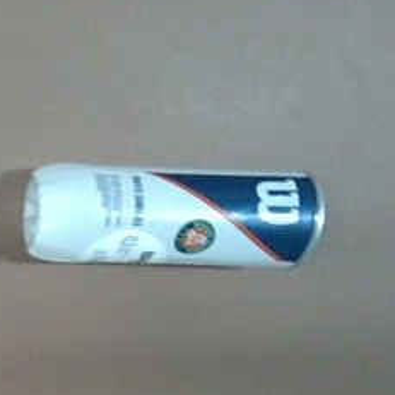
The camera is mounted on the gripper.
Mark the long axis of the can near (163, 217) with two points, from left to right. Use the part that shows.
(24, 214) and (323, 221)

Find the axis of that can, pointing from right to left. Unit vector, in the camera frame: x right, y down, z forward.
[-0.92, -0.07, -0.38]

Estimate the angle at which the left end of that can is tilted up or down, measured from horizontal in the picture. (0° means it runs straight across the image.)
up by 1°

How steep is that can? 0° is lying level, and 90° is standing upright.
1°

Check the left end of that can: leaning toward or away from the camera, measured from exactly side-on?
toward

